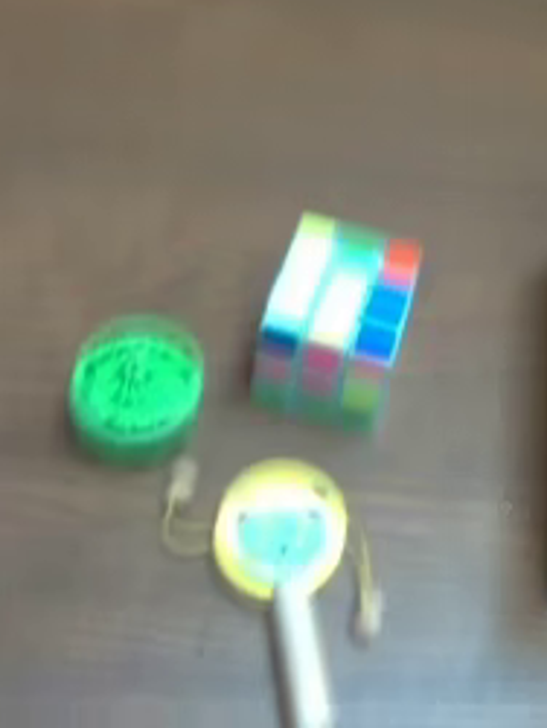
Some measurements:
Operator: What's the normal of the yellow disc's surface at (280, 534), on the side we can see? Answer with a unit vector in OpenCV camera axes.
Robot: (0.07, -0.63, -0.77)
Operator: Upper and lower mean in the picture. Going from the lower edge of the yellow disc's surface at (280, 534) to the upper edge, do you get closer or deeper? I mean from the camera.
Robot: Deeper
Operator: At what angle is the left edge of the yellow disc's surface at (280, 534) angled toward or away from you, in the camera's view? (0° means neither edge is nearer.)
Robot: Toward me by 5 degrees
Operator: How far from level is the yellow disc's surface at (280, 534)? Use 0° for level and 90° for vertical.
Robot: 4 degrees
